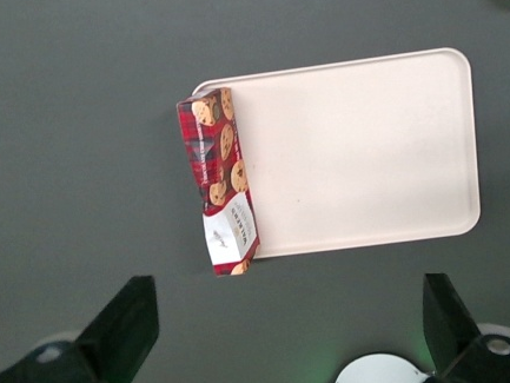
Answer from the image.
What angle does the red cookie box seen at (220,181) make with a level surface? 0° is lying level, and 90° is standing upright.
4°.

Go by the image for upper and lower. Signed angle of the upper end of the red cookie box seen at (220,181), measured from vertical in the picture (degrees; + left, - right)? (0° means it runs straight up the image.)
13

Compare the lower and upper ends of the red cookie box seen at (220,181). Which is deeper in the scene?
The lower end.

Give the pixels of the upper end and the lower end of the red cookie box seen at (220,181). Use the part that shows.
(200,92) and (242,272)

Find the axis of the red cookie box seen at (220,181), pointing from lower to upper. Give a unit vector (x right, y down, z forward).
[-0.19, -0.90, -0.39]

